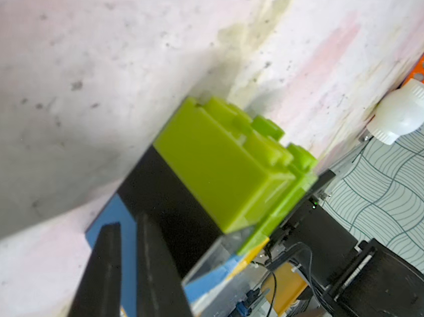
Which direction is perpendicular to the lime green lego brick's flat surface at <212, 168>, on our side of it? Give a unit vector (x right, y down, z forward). (-0.28, -0.01, -0.96)
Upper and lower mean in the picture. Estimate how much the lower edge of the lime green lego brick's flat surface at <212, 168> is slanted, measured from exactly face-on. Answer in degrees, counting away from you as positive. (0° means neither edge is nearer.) 1
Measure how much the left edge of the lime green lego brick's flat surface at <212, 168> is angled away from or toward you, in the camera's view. 16 degrees away.
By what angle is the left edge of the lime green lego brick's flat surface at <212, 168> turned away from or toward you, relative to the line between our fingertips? 29 degrees away.
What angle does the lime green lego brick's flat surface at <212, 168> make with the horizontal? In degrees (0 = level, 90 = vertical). 85 degrees.
